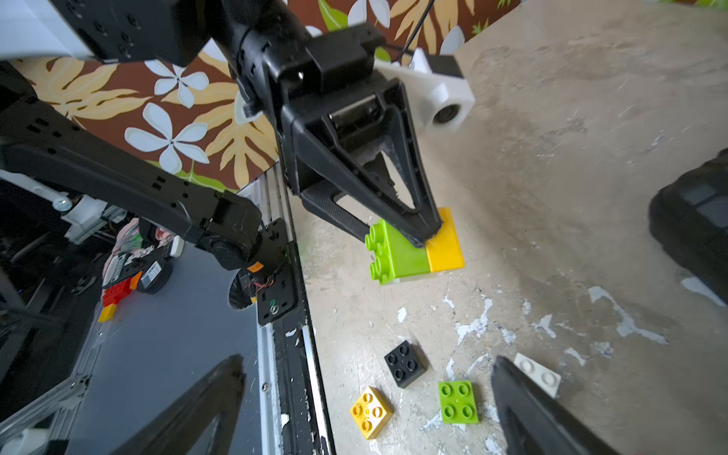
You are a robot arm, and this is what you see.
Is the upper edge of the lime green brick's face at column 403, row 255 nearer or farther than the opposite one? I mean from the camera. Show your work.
Normal (right, down, forward): x=0.09, y=-0.32, z=-0.94
Result: farther
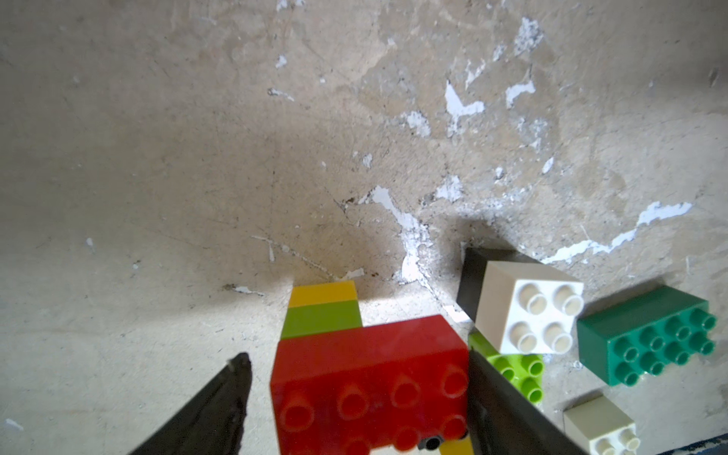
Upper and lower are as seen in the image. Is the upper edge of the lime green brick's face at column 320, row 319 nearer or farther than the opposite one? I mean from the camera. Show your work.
Normal (right, down, forward): x=-0.04, y=-0.97, z=-0.24
Result: farther
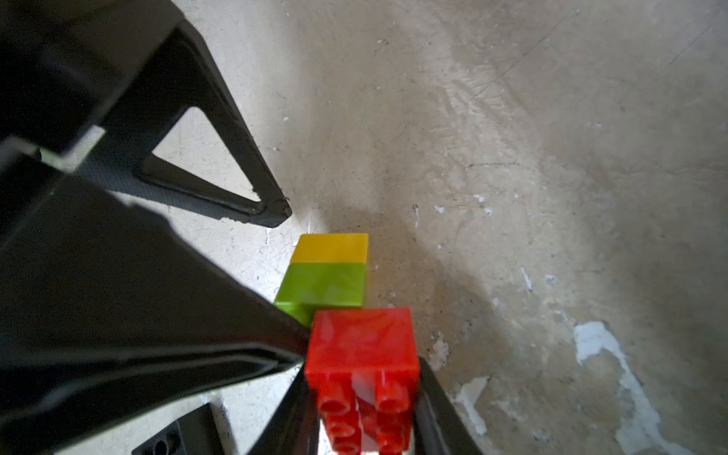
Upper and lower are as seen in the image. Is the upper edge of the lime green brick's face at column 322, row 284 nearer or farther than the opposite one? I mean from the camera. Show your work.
Normal (right, down, forward): x=-0.01, y=-0.77, z=-0.64
Result: farther
